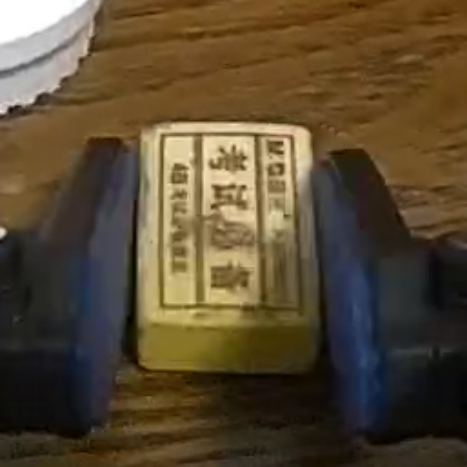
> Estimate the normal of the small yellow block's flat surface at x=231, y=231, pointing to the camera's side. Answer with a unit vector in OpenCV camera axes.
[-0.05, -0.60, -0.80]
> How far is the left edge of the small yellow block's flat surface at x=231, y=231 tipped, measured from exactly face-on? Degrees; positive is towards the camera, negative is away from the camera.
-4
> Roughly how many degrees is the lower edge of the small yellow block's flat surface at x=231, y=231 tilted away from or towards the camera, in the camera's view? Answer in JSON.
{"direction": "towards", "degrees": 37}
